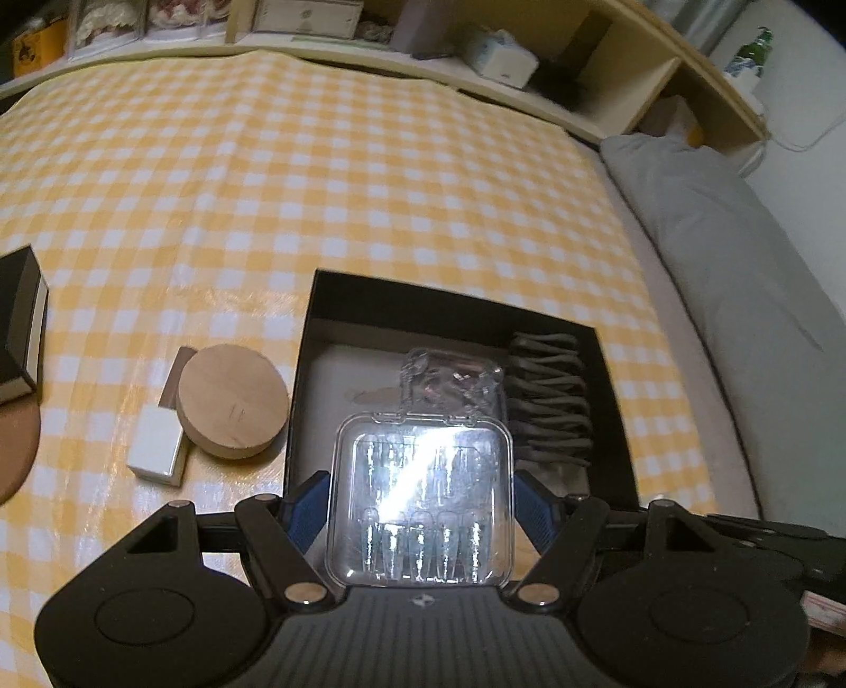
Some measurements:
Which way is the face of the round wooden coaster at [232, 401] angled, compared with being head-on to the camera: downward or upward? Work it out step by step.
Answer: Normal (right, down, forward): x=0.57, y=-0.54, z=-0.62
Result: upward
